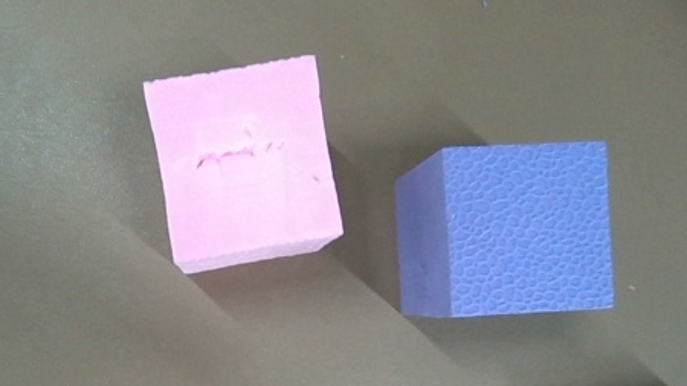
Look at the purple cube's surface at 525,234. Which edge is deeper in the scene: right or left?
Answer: Right
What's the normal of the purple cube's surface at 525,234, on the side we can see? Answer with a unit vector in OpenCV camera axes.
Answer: (0.19, -0.19, -0.96)
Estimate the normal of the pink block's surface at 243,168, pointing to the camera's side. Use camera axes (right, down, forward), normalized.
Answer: (0.20, -0.17, -0.97)
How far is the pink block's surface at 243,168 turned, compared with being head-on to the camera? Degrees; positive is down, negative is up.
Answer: -12
